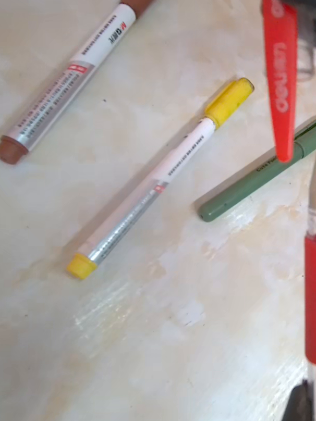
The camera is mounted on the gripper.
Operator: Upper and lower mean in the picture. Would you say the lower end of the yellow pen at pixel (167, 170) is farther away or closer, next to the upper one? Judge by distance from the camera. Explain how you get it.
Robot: Ends: lower (72, 275); upper (248, 80)
Axis, upper to lower (right, down, forward): (-0.60, 0.74, -0.31)
Result: Closer.
